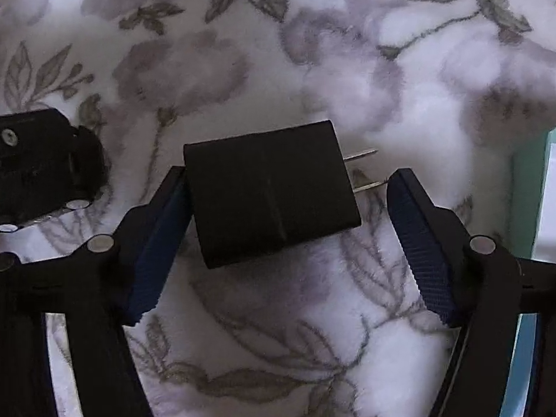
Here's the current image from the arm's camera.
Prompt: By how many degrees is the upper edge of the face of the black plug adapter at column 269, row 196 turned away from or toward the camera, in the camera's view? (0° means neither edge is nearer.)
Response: 8° away from the camera

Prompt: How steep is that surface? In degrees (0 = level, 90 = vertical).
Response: 12°

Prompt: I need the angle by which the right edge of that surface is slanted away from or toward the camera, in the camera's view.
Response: 2° away from the camera

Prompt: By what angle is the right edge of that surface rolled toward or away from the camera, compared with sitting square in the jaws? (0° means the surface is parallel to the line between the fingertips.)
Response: 5° away from the camera

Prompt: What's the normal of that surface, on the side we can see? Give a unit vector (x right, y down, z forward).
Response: (0.06, -0.10, -0.99)

